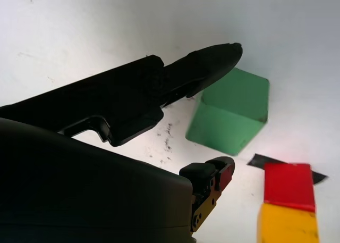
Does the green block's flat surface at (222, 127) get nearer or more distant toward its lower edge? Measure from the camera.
More distant
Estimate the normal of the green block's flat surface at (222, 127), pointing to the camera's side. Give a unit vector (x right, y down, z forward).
x=-0.28, y=0.74, z=-0.61
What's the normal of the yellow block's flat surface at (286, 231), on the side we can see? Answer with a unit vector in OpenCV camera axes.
x=-0.22, y=-0.68, z=-0.70
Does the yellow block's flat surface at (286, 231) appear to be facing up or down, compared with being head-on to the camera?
Up
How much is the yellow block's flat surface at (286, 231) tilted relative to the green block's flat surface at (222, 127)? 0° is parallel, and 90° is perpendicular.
89 degrees
